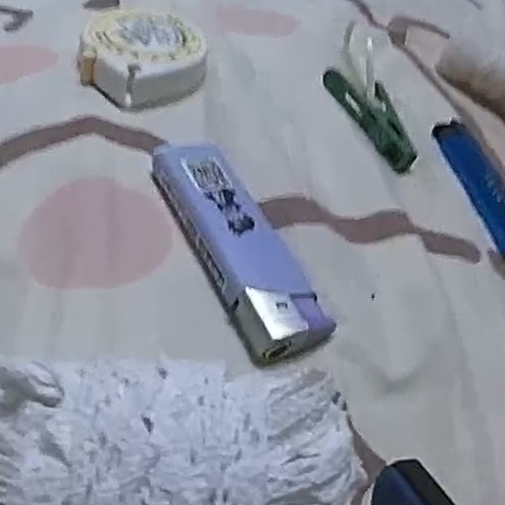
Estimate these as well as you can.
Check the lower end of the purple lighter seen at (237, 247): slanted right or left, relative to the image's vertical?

right

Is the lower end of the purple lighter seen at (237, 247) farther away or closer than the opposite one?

closer

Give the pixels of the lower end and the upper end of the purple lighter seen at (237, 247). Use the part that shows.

(302, 356) and (169, 139)

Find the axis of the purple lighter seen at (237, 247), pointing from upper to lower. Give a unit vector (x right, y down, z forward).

[0.47, 0.75, -0.47]

